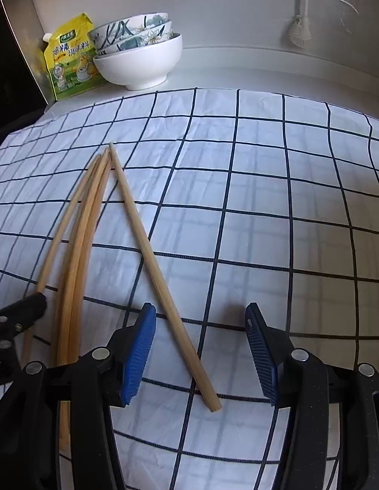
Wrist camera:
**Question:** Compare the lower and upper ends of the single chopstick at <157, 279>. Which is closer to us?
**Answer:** The lower end

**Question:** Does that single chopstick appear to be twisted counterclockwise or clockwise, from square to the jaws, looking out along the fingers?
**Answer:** Counterclockwise

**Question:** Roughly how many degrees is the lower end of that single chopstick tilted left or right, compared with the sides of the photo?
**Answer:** 22 deg right

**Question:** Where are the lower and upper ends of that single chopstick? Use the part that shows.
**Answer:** <217, 410> and <110, 143>

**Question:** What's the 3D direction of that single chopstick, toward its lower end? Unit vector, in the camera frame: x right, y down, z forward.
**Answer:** x=0.39, y=0.79, z=-0.47

